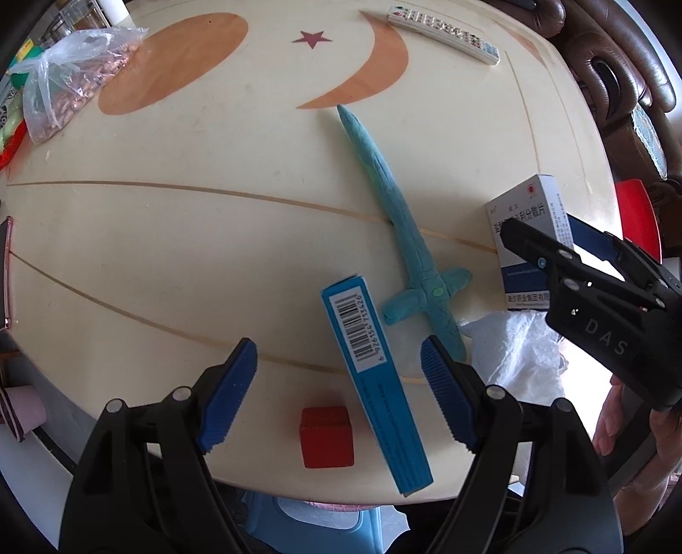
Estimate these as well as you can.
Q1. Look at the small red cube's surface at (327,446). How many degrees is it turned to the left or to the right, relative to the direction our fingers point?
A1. to the right by 2°

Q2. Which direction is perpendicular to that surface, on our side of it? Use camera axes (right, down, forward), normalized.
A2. (0.05, -0.11, -0.99)

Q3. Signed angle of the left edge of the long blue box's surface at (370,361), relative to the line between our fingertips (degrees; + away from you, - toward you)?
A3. -2

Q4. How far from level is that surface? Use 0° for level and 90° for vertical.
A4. 3°

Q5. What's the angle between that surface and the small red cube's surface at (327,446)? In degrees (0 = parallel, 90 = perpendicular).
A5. 2°

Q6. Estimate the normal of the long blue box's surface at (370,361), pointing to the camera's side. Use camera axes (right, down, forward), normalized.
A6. (0.04, -0.07, -1.00)

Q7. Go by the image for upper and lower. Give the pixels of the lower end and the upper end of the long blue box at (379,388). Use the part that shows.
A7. (418,492) and (339,280)

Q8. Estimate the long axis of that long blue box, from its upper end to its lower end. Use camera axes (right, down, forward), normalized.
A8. (0.35, 0.94, -0.06)

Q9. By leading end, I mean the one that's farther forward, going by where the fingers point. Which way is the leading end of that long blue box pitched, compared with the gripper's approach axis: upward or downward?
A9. upward

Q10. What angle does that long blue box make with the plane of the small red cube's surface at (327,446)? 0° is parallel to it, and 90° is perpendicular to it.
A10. 2°

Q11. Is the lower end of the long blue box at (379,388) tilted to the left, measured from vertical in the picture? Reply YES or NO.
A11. NO

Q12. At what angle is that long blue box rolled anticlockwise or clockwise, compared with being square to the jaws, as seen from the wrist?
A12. anticlockwise by 22°

